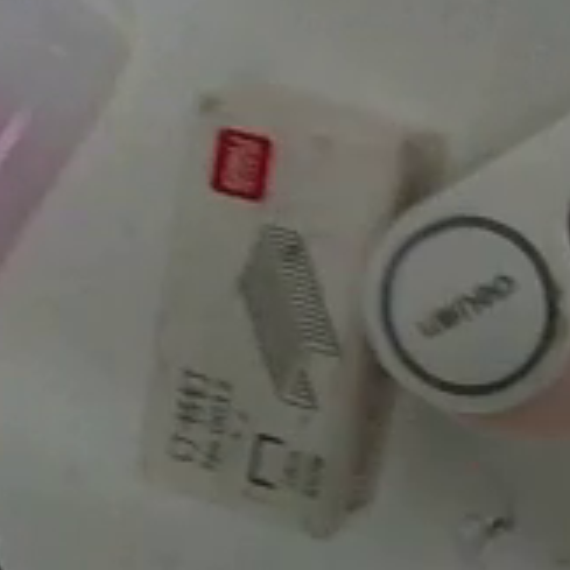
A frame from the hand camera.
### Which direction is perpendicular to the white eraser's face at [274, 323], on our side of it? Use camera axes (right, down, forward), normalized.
[-0.46, 0.11, -0.88]

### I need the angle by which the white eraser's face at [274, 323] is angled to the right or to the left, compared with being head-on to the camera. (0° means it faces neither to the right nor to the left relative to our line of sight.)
To the left by 28°

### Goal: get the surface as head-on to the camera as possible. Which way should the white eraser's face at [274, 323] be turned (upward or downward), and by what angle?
Turn it upward by 9°

